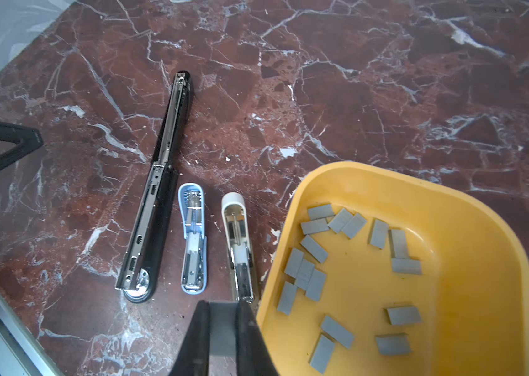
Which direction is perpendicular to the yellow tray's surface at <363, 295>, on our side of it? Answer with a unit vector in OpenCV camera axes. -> [0.05, -0.36, -0.93]
